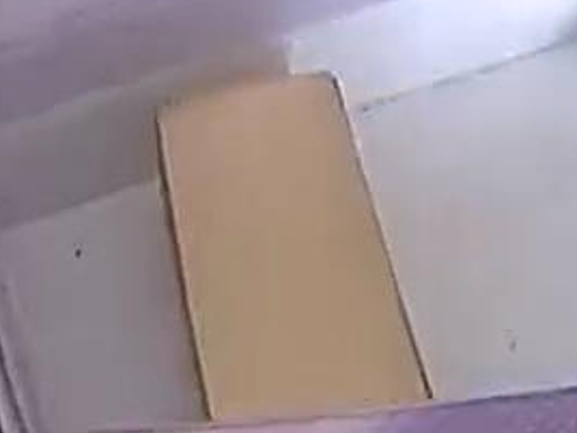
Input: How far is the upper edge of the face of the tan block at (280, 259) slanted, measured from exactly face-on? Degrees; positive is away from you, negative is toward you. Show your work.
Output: Normal (right, down, forward): x=-0.04, y=-0.63, z=-0.78
Result: 37
